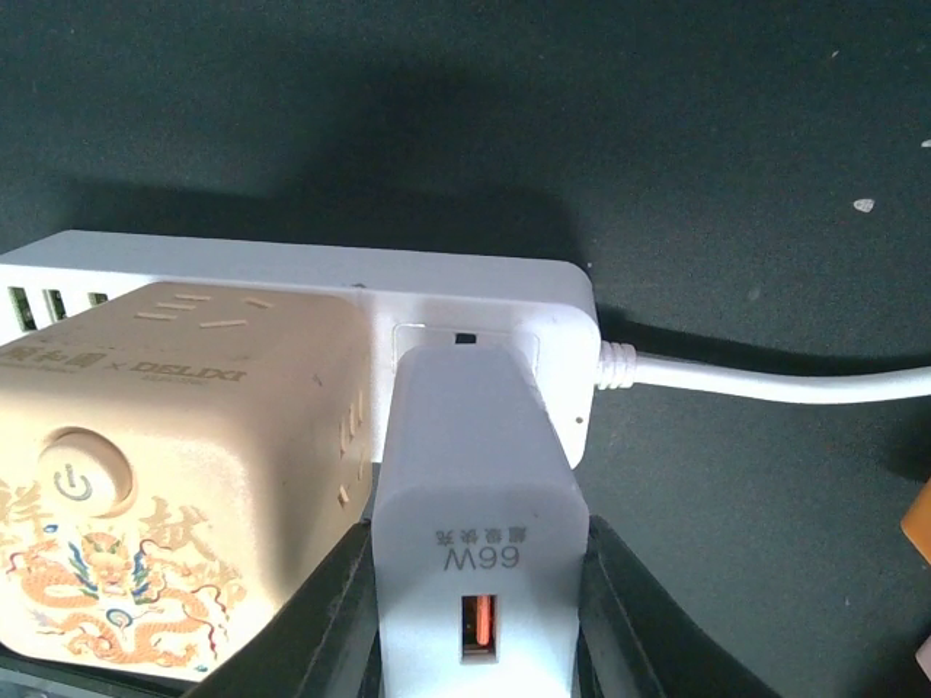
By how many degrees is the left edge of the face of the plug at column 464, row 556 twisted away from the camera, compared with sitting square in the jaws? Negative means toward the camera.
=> -6
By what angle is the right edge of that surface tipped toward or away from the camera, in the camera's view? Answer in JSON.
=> {"direction": "away", "degrees": 7}
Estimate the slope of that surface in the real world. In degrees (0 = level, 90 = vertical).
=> 13 degrees
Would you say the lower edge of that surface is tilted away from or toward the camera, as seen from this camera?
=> away
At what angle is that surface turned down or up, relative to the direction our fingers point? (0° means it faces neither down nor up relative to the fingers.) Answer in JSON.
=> {"direction": "up", "degrees": 7}
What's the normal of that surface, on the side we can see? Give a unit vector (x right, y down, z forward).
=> (0.10, 0.32, -0.94)
